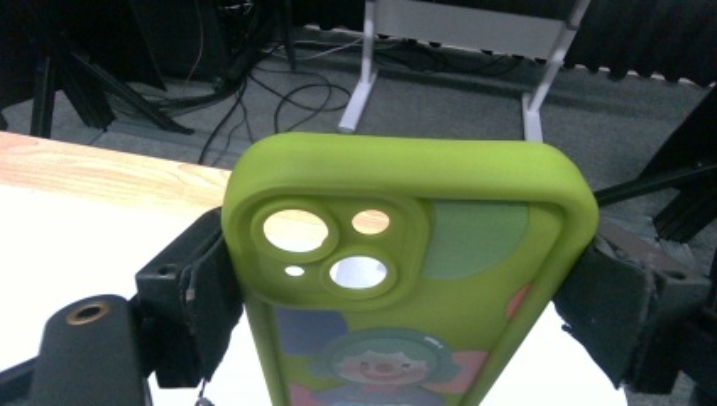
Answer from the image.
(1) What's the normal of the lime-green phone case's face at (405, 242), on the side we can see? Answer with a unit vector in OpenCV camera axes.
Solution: [0.01, 0.61, -0.79]
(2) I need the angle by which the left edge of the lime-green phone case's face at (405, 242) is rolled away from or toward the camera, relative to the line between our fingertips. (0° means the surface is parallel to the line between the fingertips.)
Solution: 0 degrees
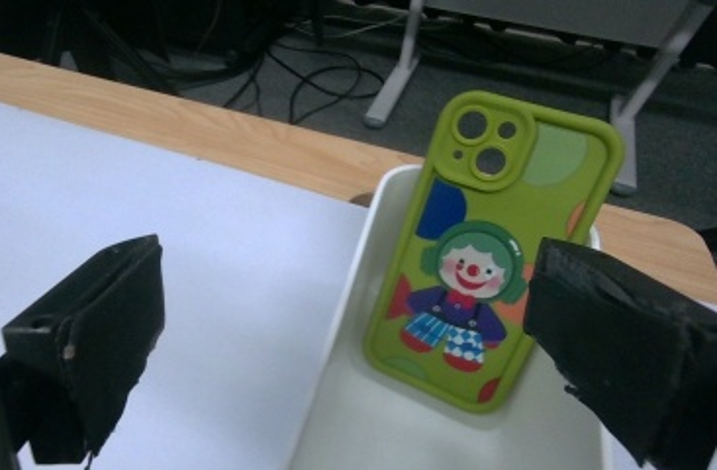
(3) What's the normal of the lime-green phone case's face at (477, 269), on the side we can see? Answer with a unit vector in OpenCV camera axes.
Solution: [-0.24, 0.20, -0.95]
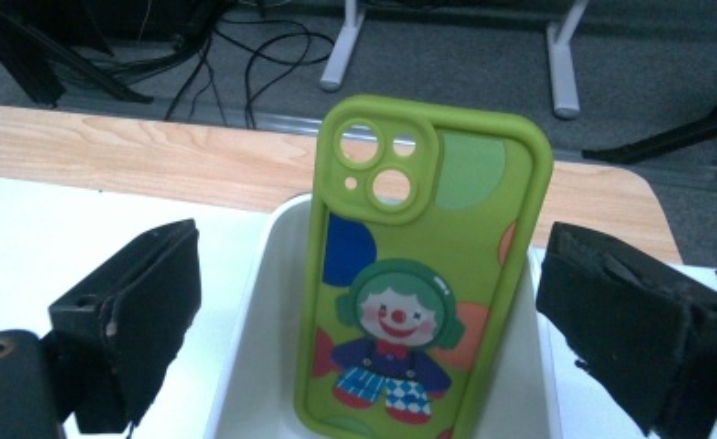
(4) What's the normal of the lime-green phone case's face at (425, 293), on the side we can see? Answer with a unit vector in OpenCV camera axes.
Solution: [-0.17, 0.32, -0.93]
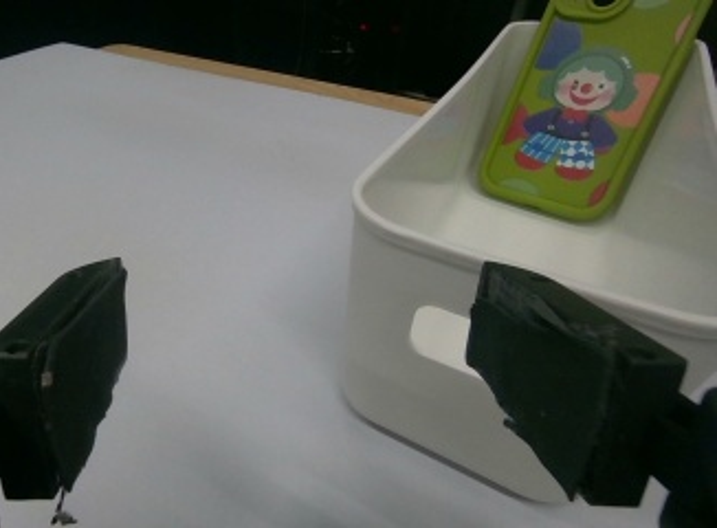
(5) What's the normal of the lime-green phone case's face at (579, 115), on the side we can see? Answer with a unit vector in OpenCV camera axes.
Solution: [-0.34, -0.04, -0.94]
